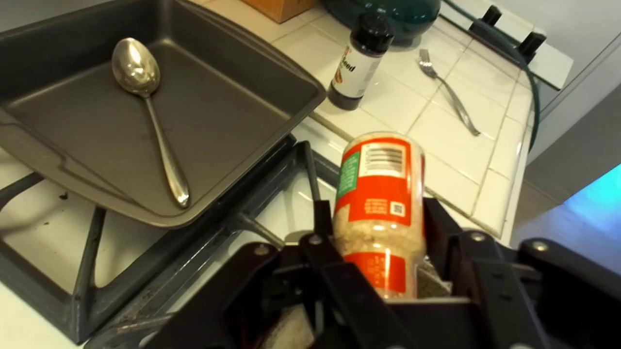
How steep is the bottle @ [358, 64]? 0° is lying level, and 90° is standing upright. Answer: 88 deg.
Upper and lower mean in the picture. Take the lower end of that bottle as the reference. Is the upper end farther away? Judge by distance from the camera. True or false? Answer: False.
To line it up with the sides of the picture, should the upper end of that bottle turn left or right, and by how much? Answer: Turn it left by 25 deg.
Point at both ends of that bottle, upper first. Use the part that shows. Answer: [381, 16] and [338, 107]
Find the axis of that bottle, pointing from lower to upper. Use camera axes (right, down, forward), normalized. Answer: x=0.30, y=-0.61, z=-0.73
